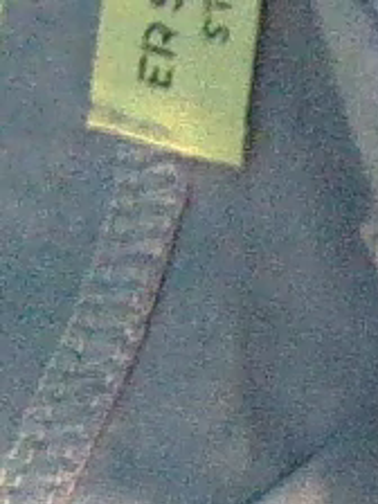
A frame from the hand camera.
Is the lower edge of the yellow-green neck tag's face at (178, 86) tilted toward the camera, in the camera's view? Yes.
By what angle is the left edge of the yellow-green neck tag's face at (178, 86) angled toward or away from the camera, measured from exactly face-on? Away from the camera by 21 degrees.
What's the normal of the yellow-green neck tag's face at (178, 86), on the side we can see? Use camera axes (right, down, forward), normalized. x=-0.36, y=-0.08, z=-0.93
